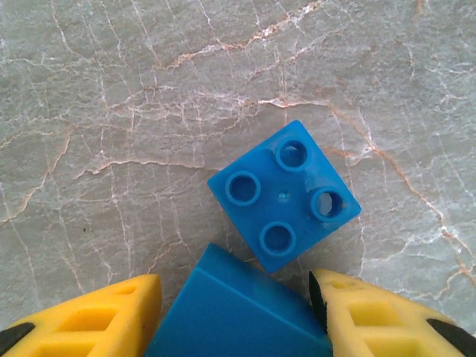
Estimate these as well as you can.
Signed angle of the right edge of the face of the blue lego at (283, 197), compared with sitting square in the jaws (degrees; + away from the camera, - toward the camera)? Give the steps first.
Normal (right, down, forward): [-0.02, -0.02, -1.00]
Line between the fingertips: [1.00, -0.02, -0.01]
Result: 0
